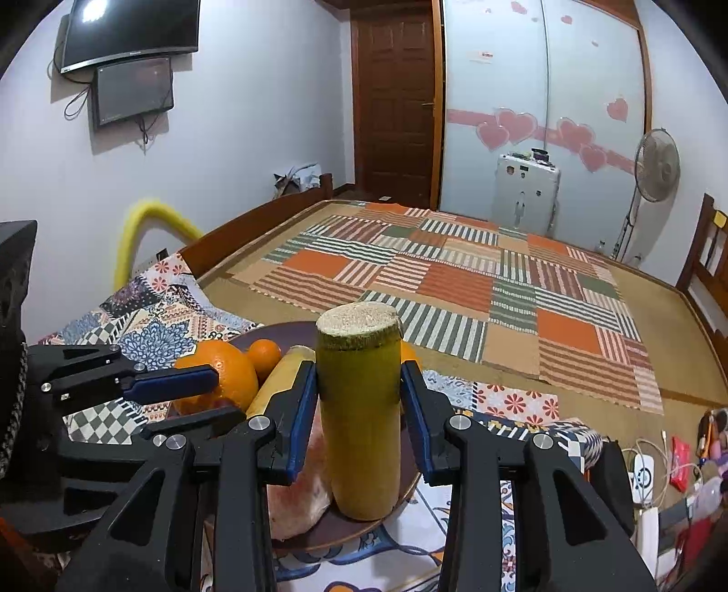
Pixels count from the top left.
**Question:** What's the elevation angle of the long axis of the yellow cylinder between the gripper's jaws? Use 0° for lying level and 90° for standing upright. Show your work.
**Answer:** Ends: upper (358, 302); lower (367, 520)
Axis, lower to upper (right, down, forward): [-0.04, -0.99, -0.14]
Up: [-0.01, -0.81, -0.59]
Result: 62°

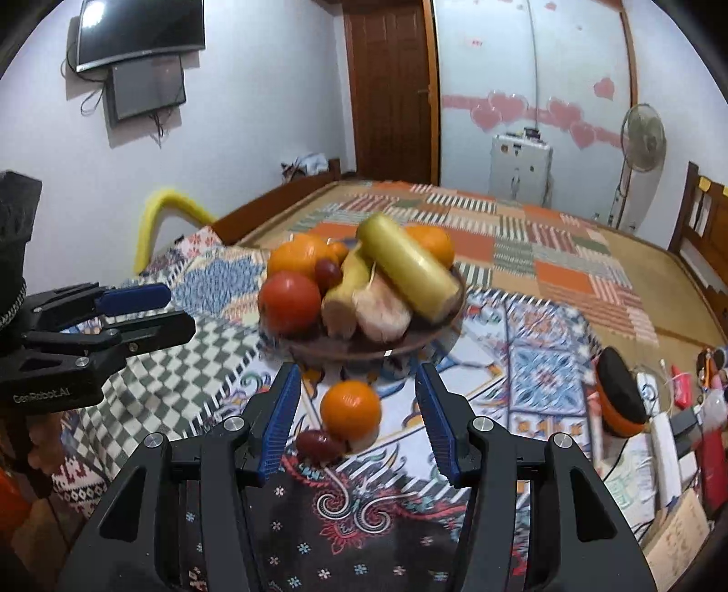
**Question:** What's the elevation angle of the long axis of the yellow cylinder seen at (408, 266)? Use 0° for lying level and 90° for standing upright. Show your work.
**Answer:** Ends: upper (365, 219); lower (448, 314)
Axis, lower to upper (right, down, forward): [-0.53, -0.72, 0.45]
Up: [-0.05, -0.81, -0.58]
Result: 21°

